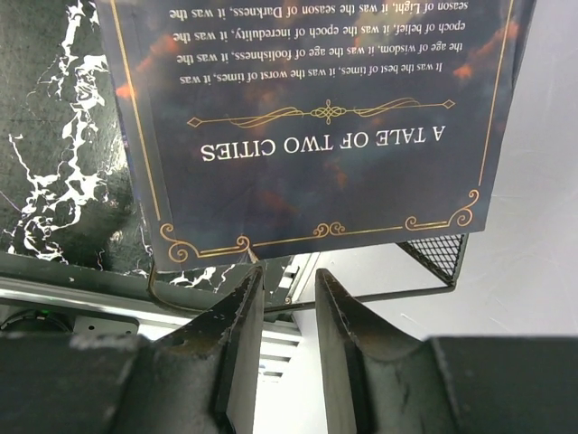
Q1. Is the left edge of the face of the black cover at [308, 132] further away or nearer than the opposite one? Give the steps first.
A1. Normal (right, down, forward): (0.16, 0.38, -0.91)
Result: Nearer.

